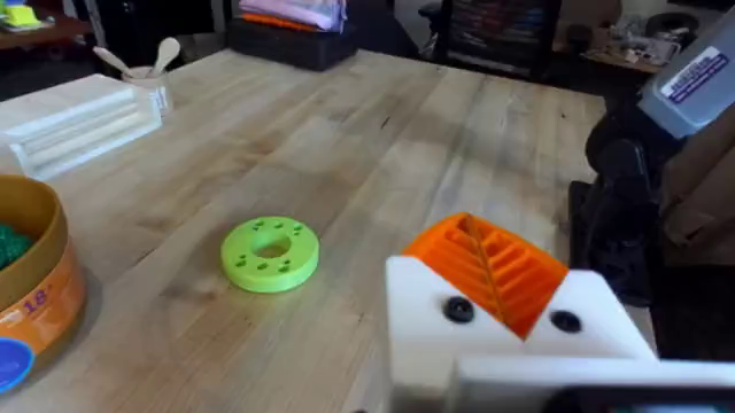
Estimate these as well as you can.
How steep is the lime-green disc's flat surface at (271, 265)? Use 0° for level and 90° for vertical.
3 degrees
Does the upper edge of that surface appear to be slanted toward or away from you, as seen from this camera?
away from me
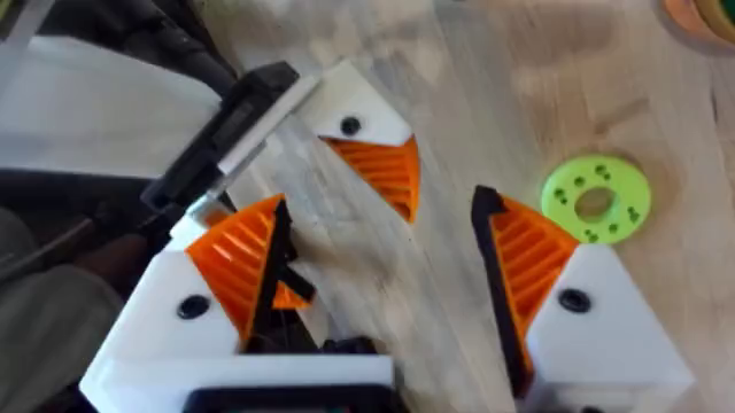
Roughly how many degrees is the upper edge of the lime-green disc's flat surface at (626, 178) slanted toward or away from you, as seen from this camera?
toward me by 16 degrees
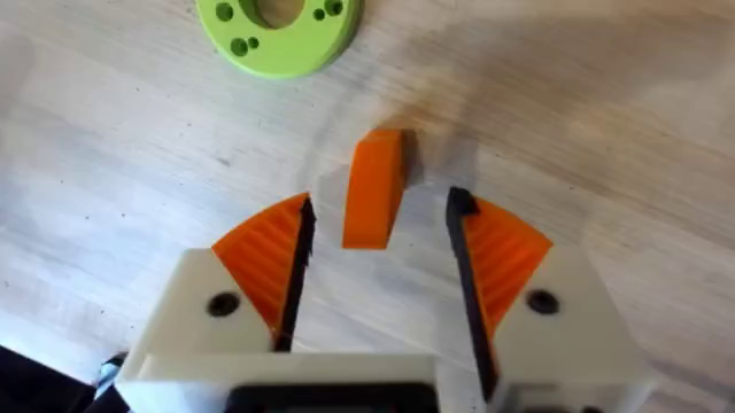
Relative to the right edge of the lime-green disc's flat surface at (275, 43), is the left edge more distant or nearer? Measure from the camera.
more distant
